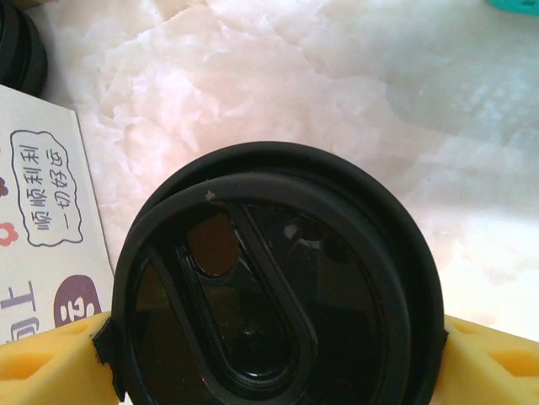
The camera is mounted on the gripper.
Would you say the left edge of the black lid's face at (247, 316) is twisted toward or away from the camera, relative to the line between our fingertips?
Away.
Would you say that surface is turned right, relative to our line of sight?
No.
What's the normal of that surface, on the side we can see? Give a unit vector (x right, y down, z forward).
x=-0.30, y=0.00, z=-0.95
